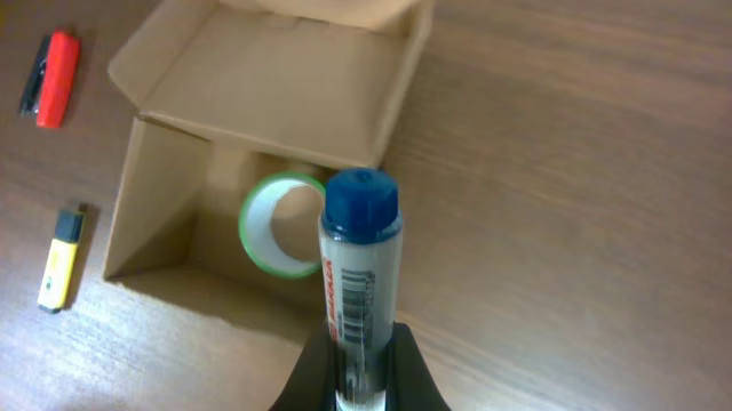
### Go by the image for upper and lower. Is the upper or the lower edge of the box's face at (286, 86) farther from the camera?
upper

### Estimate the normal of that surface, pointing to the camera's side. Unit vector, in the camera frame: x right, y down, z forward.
x=-0.04, y=-0.44, z=-0.90

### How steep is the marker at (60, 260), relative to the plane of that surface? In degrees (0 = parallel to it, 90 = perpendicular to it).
29°

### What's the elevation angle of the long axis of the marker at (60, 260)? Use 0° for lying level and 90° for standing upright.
3°

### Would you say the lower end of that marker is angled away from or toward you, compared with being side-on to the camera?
away

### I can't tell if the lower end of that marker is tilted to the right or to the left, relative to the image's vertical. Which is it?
left

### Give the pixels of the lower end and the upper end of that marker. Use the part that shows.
(48, 313) and (72, 210)

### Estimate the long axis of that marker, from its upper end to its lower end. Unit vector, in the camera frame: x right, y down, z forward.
x=-0.29, y=0.95, z=0.09

